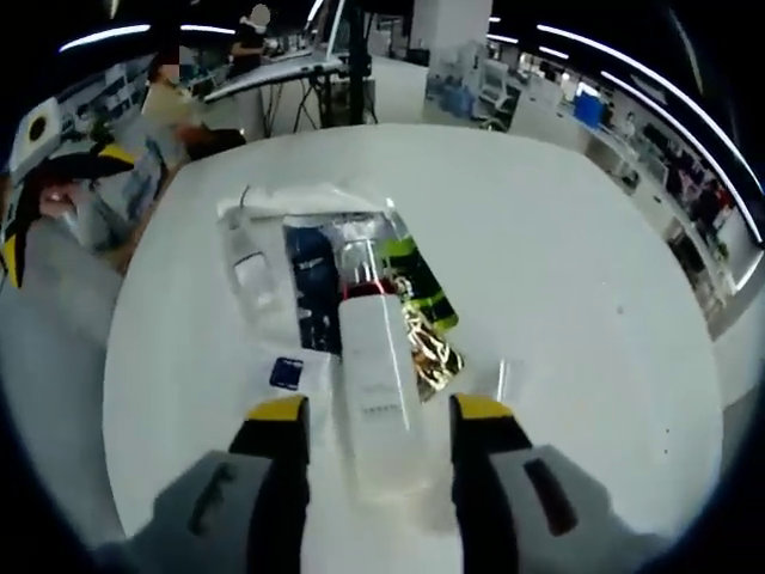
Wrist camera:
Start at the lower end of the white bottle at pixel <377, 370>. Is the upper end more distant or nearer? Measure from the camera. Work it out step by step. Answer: Ends: upper <363, 240>; lower <394, 497>
Axis, lower to upper (right, down, forward): (-0.12, -0.83, 0.55)
Result: more distant
